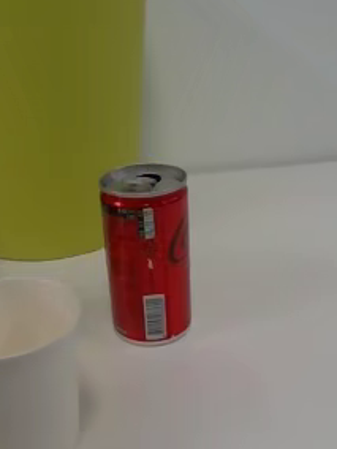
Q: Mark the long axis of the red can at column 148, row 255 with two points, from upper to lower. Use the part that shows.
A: column 139, row 164 and column 156, row 344
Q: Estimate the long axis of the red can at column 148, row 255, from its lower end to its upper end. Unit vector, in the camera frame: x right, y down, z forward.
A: (-0.07, -0.92, -0.38)
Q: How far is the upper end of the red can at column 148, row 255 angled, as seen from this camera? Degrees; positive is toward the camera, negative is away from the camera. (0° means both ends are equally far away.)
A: 26
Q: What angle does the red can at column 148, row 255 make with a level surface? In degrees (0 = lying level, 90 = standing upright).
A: 88°
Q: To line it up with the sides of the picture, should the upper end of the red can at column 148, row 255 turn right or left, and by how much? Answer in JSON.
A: {"turn": "right", "degrees": 5}
